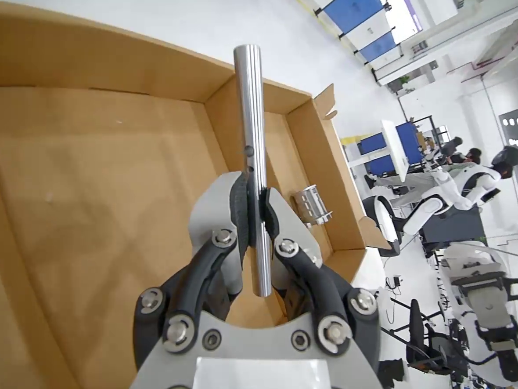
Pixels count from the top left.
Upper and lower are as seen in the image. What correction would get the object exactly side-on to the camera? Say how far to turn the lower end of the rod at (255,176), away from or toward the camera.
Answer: Turn it toward the camera by 6 deg
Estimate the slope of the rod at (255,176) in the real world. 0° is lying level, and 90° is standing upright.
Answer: 18 deg
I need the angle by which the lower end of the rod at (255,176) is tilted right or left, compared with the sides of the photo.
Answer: Right by 3 deg
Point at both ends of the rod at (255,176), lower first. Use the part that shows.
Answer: (262,297) and (248,44)
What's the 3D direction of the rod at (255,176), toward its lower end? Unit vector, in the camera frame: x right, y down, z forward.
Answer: x=0.05, y=0.99, z=0.16
